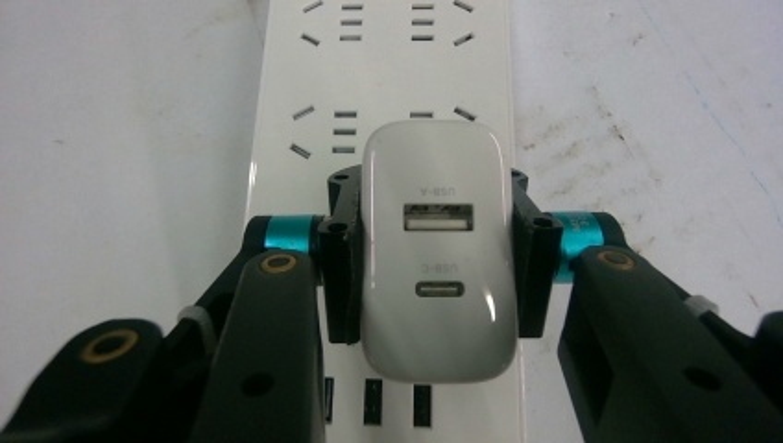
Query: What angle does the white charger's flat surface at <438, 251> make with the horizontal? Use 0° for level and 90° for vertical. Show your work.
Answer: Normal (right, down, forward): (-0.01, -0.19, -0.98)
Up: (-0.04, -0.22, -0.98)
Result: 3 degrees.
